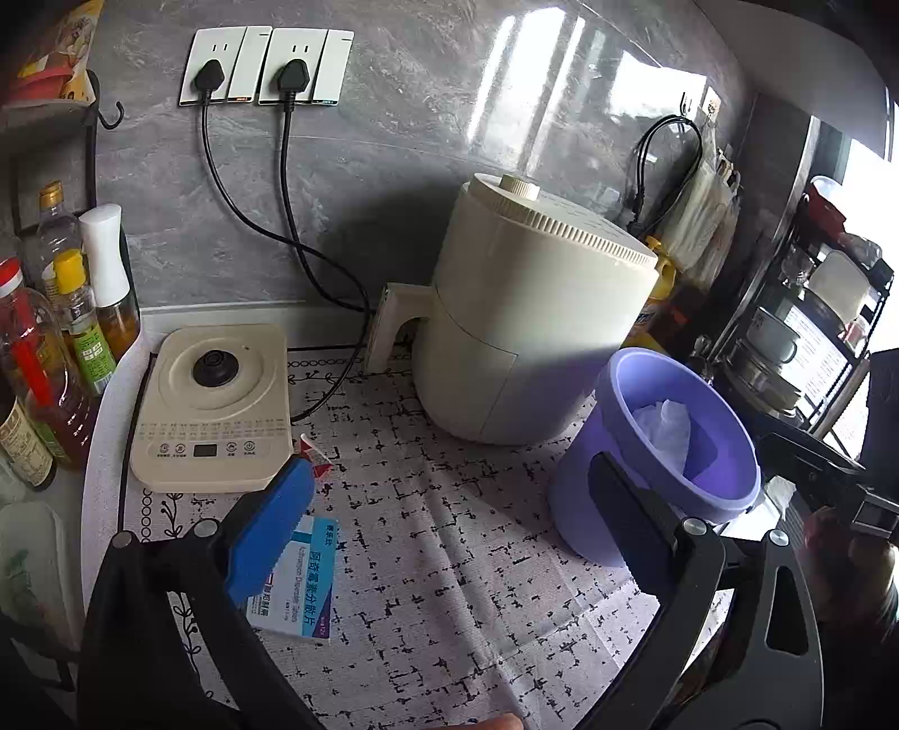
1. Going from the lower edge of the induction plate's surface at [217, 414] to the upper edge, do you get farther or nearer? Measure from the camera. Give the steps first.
Normal (right, down, forward): (0.26, -0.74, -0.61)
Result: Farther
